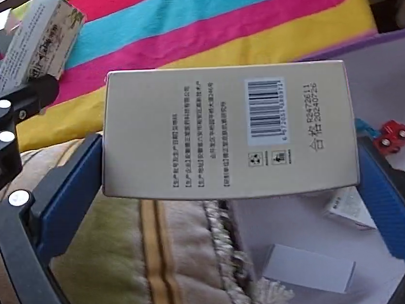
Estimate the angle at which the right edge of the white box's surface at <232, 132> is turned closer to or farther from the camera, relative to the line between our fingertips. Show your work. Normal (right, down, forward): (-0.09, -0.06, -0.99)
Line between the fingertips: (1.00, 0.02, -0.08)
Result: Closer to the camera by 1 degree.
